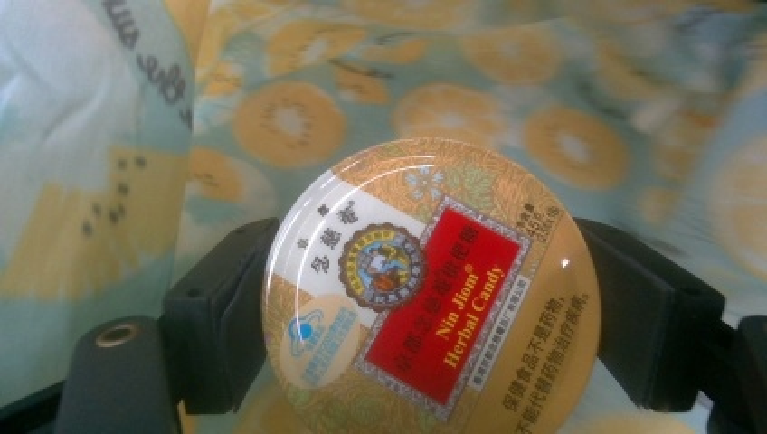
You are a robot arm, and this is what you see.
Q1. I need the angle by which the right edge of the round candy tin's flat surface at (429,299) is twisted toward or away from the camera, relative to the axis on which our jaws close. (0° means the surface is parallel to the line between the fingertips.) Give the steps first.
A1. Normal (right, down, forward): (0.00, -0.11, -0.99)
Line between the fingertips: (1.00, 0.00, 0.00)
Result: 0 degrees

